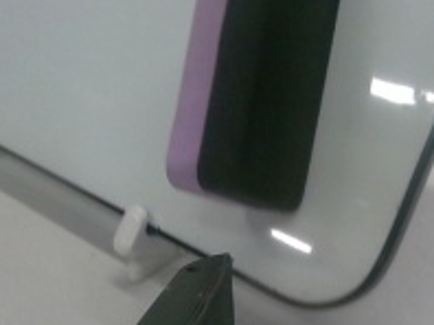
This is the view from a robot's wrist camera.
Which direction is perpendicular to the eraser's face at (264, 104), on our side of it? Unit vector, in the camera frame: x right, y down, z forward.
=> [0.61, 0.04, -0.79]
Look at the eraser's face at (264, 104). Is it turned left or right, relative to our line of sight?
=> Right
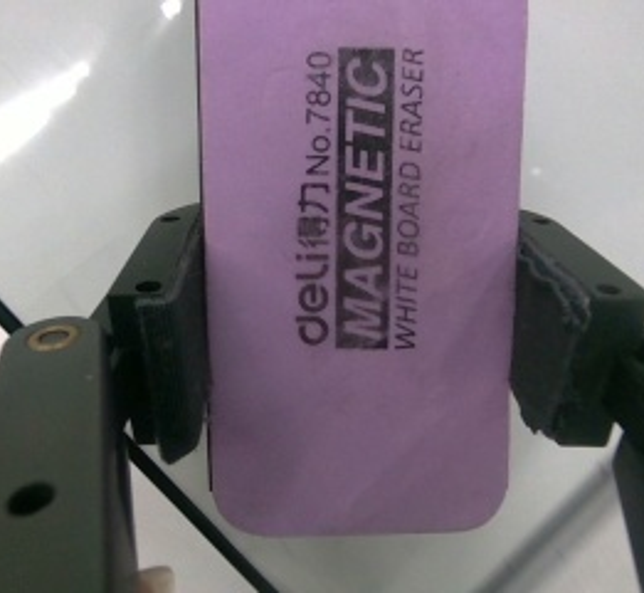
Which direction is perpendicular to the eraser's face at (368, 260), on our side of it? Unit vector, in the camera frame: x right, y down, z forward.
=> [0.03, 0.09, -1.00]
